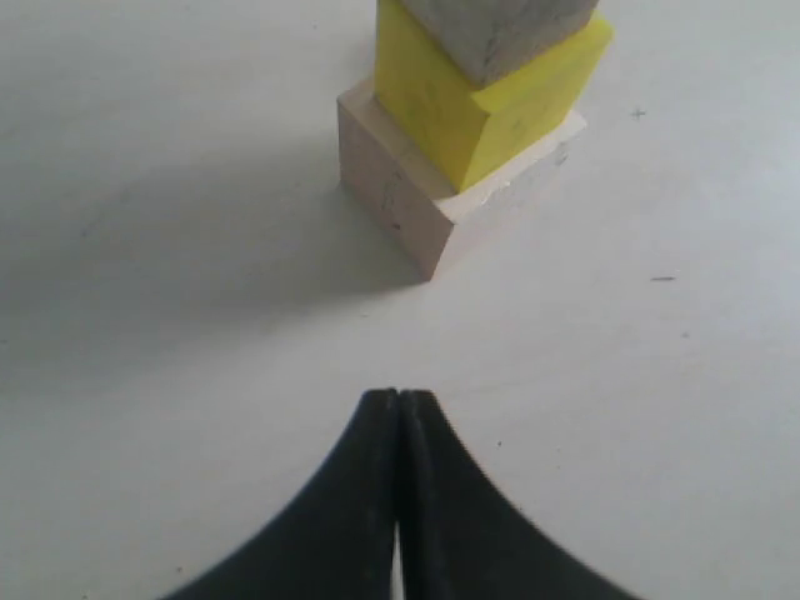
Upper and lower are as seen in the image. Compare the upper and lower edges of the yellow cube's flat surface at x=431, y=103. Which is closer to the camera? Upper.
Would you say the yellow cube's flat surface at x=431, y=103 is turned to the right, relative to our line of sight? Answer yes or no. No.
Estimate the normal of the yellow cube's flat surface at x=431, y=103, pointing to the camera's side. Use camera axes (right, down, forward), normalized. x=-0.78, y=0.59, z=-0.22
